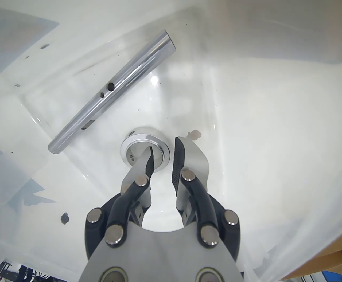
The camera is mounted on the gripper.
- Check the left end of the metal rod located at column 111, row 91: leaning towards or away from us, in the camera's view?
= Away.
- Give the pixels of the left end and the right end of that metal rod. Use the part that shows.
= column 50, row 152 and column 170, row 38
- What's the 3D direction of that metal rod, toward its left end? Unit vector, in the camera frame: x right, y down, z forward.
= (-0.81, 0.50, 0.32)
